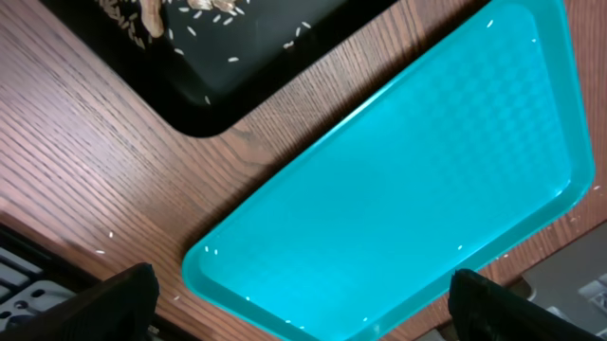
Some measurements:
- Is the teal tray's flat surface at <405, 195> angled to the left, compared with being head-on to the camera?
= No.
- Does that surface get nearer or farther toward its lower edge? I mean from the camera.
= Farther.
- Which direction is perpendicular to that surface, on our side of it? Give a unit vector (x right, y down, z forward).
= (0.22, 0.48, -0.85)
